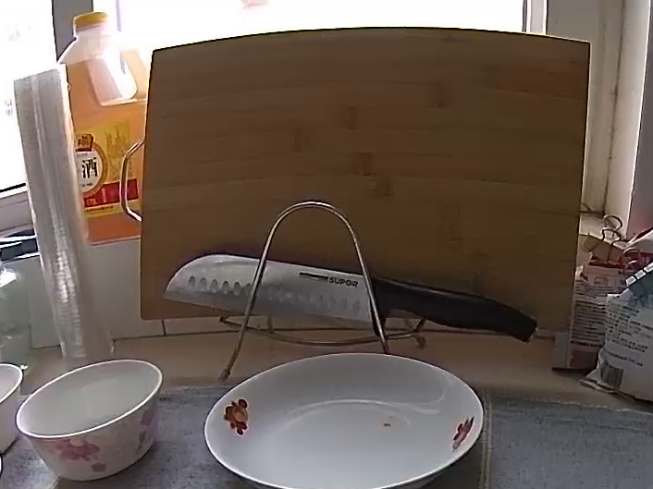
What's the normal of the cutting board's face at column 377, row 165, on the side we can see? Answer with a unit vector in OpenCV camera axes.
(-0.20, -0.06, -0.98)
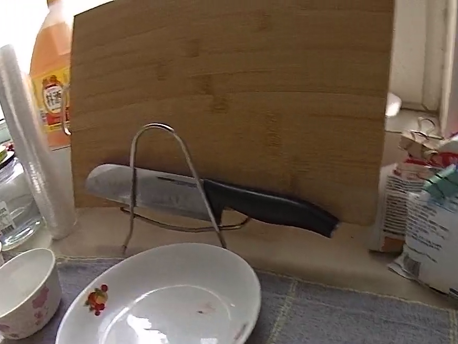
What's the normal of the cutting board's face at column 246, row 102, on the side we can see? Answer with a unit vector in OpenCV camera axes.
(-0.44, 0.10, -0.89)
